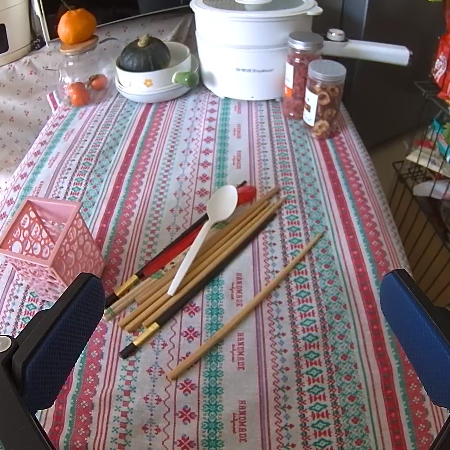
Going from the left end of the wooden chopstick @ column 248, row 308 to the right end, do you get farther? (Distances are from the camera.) yes
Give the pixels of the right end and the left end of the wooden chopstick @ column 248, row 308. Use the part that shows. column 322, row 232 and column 169, row 379
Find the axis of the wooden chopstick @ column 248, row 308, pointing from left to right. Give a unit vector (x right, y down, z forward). x=0.71, y=-0.56, z=0.44
